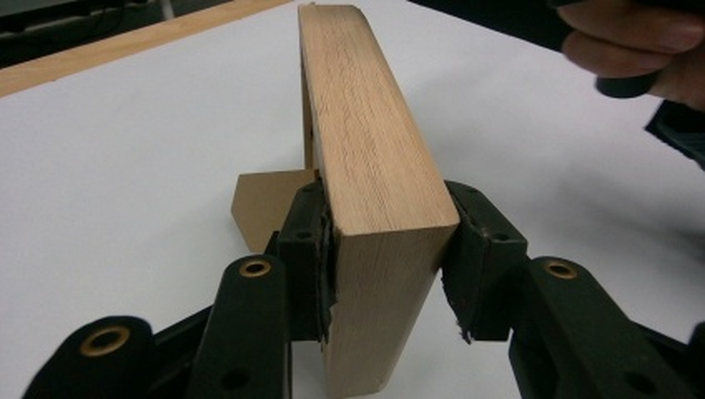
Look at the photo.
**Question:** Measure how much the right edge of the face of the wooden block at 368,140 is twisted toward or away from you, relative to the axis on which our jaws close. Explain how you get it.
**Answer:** Normal (right, down, forward): (0.03, -0.66, -0.75)
Line between the fingertips: (1.00, 0.01, 0.00)
Result: Away from me by 2°

